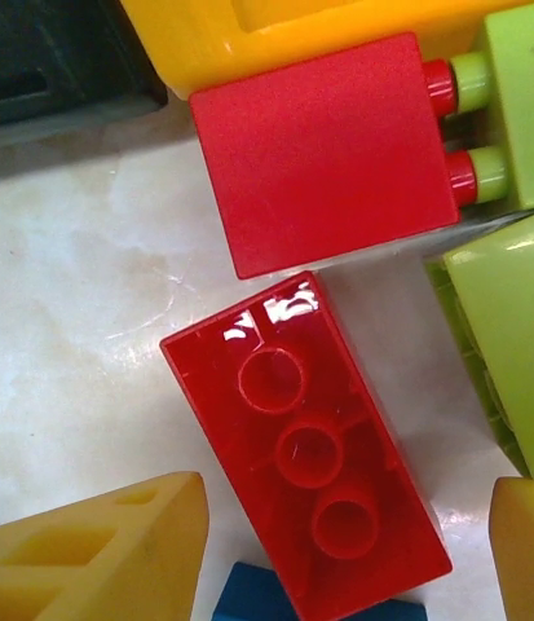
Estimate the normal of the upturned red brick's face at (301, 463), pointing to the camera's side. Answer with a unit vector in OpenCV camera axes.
(-0.14, 0.08, -0.99)

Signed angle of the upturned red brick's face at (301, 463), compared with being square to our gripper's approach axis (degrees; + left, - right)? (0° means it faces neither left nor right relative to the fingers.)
-1

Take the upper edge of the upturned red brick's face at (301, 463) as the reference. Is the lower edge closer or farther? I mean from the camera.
farther

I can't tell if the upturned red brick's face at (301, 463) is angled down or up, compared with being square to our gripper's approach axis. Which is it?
up

